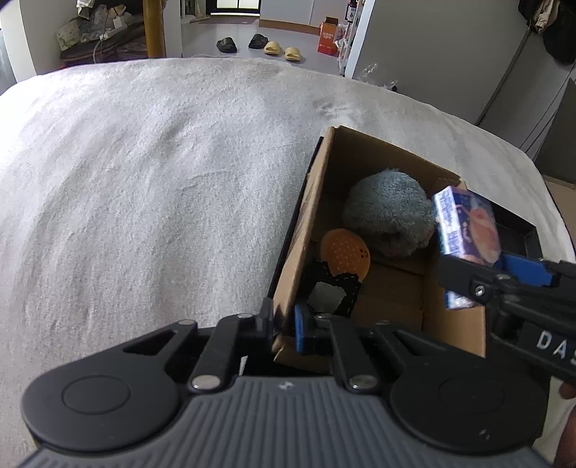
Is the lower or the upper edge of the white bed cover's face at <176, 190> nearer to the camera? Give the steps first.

Normal (right, down, forward): x=0.13, y=-0.54, z=-0.83
Result: lower

